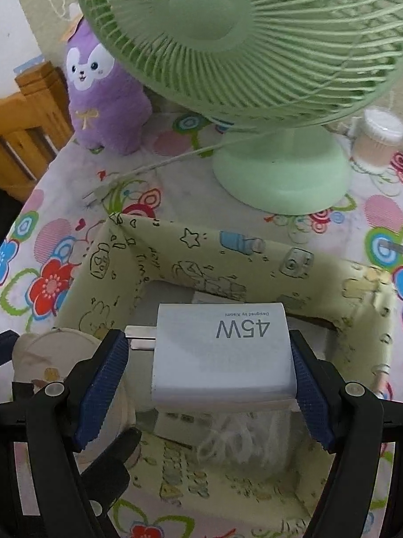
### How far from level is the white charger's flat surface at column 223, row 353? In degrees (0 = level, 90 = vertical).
11°.

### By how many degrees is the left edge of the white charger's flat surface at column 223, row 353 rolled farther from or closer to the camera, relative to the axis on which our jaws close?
Farther by 1°.

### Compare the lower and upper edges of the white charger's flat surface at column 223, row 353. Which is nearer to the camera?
Lower.

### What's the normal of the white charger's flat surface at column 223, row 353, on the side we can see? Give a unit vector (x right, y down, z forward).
(-0.02, -0.57, -0.82)

